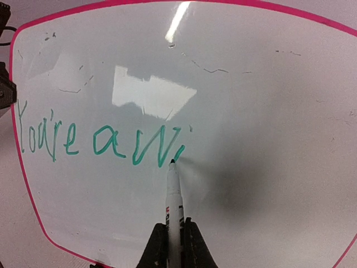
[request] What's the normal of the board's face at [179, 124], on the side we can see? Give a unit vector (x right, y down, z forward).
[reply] [-0.16, 0.28, -0.95]
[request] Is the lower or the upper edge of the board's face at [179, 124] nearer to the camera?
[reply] the upper edge
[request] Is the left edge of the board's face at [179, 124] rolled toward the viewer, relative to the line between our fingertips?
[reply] nope
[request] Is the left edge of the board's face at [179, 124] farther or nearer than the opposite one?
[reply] farther
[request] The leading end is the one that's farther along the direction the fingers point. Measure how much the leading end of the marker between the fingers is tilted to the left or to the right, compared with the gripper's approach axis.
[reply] to the left by 1°
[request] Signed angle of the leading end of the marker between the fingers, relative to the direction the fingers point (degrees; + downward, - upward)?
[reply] 8
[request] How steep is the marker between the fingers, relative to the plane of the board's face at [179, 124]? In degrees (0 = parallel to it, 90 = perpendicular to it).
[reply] 79°
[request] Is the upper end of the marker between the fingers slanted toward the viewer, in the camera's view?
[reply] nope
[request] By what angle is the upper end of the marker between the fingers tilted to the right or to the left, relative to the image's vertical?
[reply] to the left by 2°
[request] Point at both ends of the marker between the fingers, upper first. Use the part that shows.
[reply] [173, 159] and [176, 267]
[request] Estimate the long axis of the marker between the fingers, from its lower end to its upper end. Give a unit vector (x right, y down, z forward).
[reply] [-0.04, -0.31, 0.95]
